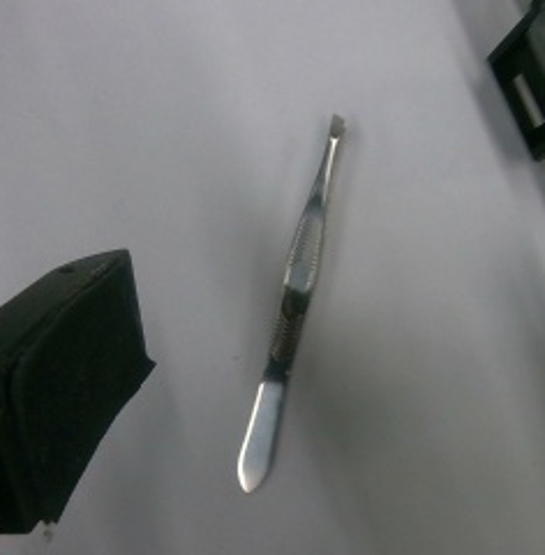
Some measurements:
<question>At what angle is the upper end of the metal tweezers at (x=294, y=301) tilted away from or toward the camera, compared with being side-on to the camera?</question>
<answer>0 degrees</answer>
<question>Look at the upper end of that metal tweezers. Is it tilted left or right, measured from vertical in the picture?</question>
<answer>right</answer>
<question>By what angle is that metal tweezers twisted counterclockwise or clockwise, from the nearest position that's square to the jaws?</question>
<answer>clockwise by 14 degrees</answer>
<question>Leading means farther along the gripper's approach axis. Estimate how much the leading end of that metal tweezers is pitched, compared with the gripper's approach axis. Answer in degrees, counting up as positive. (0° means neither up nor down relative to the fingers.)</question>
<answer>68</answer>
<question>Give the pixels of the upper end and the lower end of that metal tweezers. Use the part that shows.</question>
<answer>(x=338, y=120) and (x=247, y=491)</answer>
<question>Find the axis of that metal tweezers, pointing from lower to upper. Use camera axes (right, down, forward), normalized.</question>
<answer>[0.24, -0.97, 0.04]</answer>
